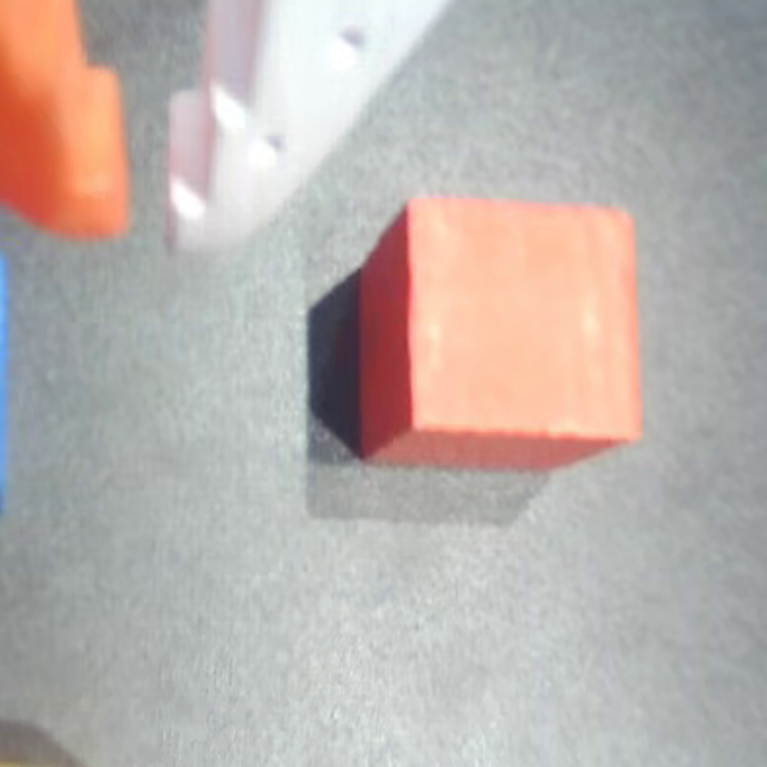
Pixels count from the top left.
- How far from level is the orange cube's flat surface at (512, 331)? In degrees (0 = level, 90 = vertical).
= 2 degrees
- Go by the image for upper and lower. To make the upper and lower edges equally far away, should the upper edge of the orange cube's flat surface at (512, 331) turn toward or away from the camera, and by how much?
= turn it toward the camera by 17 degrees
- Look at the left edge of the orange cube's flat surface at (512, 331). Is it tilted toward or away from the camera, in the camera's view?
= toward the camera
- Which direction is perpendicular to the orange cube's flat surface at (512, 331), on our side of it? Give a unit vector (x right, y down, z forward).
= x=0.17, y=-0.25, z=-0.95
